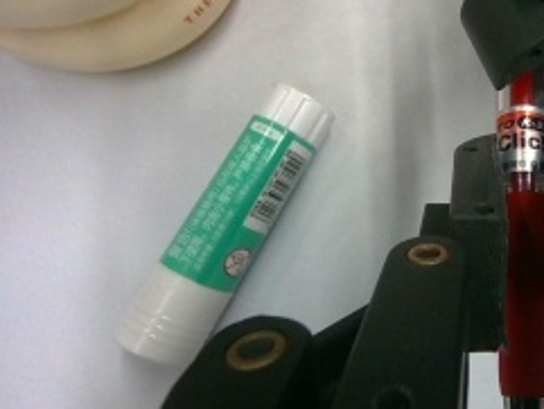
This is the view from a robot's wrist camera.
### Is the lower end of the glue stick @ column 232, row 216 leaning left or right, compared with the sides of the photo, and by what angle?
Left by 31°

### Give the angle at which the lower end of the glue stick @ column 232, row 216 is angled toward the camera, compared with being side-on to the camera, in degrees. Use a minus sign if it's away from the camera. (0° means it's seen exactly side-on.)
-3

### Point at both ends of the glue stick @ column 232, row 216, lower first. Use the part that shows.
column 147, row 358 and column 304, row 95

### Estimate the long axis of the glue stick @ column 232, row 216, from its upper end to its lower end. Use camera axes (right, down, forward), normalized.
(-0.47, 0.88, 0.00)

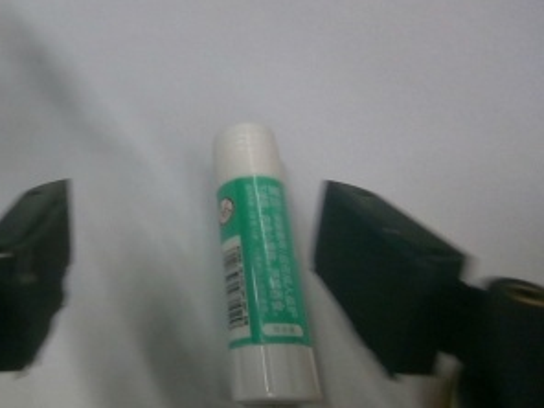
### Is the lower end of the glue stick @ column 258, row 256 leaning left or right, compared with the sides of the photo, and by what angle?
Right by 6°

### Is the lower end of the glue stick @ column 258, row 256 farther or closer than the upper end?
Closer

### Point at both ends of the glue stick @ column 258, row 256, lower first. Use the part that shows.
column 274, row 405 and column 244, row 124

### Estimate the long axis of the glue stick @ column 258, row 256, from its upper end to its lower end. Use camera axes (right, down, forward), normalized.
(0.11, 0.87, -0.47)

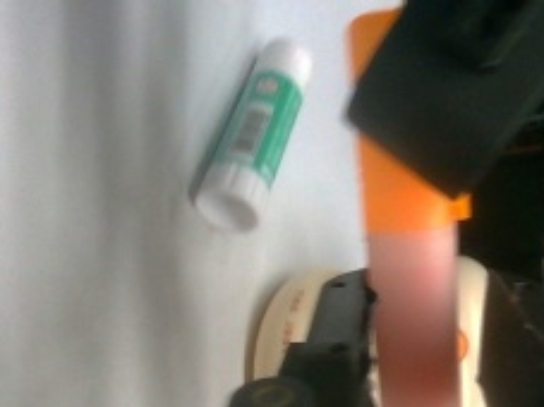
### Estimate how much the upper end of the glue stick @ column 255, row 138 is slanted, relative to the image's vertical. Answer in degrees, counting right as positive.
21

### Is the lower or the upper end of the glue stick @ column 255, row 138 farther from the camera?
The upper end

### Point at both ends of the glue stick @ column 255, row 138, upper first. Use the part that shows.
column 291, row 42 and column 221, row 228

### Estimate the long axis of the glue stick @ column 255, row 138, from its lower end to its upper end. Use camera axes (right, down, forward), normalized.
(0.25, -0.76, 0.60)

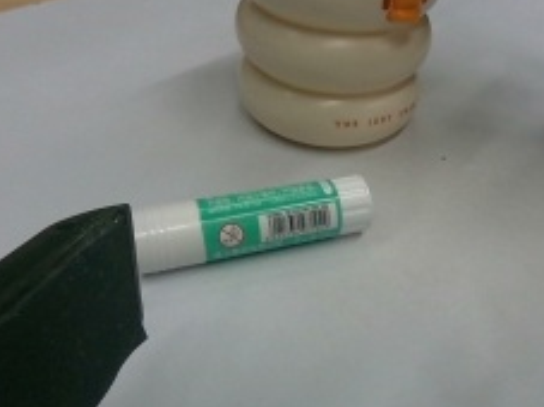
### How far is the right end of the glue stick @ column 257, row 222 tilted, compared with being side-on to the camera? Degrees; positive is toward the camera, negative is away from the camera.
-10

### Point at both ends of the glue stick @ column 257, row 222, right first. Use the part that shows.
column 370, row 201 and column 135, row 245

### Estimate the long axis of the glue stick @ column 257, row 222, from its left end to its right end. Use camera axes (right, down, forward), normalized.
(0.97, -0.17, 0.19)

